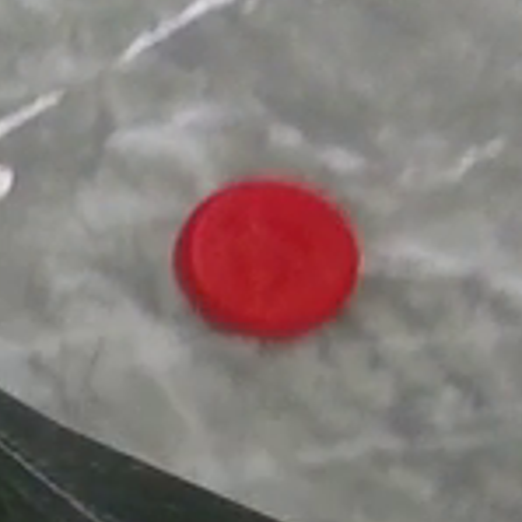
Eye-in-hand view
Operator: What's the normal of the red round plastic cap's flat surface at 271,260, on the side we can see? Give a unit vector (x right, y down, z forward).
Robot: [0.18, -0.11, -0.98]
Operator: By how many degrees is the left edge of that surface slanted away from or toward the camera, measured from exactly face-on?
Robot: Toward the camera by 11°.
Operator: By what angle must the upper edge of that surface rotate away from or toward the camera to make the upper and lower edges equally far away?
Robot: Turn it toward the camera by 7°.
